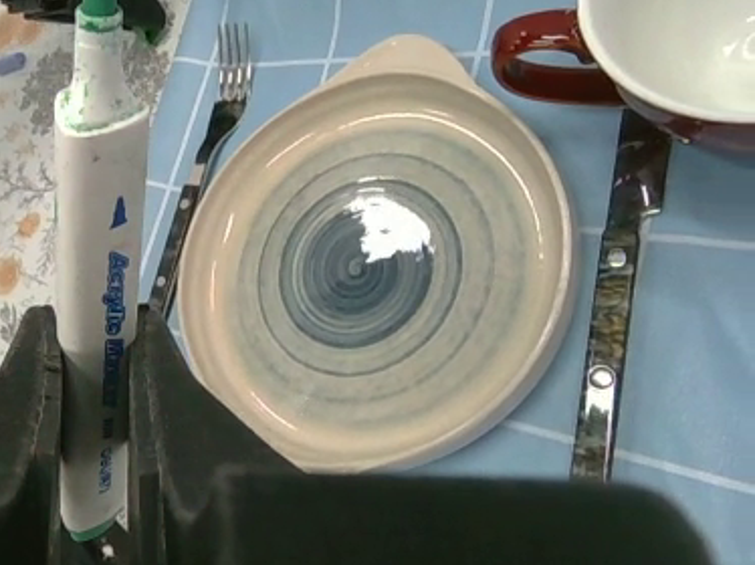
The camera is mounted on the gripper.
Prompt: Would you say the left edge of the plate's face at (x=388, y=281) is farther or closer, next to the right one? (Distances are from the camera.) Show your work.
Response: Normal (right, down, forward): [-0.41, -0.28, -0.87]
Result: Farther

